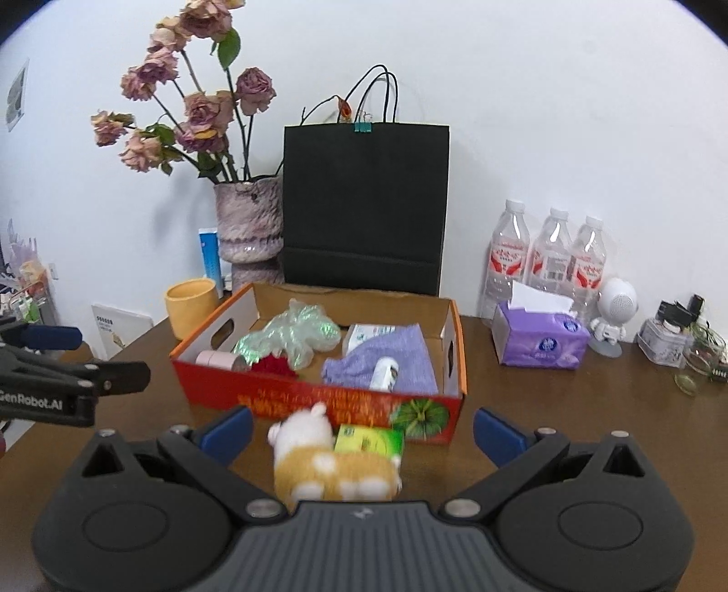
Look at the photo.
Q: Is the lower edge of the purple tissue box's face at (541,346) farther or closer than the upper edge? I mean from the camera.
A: farther
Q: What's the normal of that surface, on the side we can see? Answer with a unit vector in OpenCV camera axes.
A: (-0.16, 0.39, -0.91)
